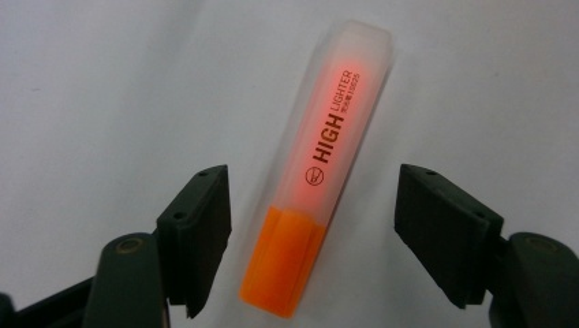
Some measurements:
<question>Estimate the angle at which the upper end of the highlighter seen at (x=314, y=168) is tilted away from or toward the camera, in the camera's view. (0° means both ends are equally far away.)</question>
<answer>1° away</answer>
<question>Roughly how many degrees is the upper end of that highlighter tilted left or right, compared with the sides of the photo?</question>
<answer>19° right</answer>
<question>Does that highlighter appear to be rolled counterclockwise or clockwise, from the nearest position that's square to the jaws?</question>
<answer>clockwise</answer>
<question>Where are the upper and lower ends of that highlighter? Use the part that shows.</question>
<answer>(x=365, y=24) and (x=265, y=310)</answer>
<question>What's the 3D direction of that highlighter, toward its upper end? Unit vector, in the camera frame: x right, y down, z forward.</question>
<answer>(0.33, -0.94, 0.01)</answer>
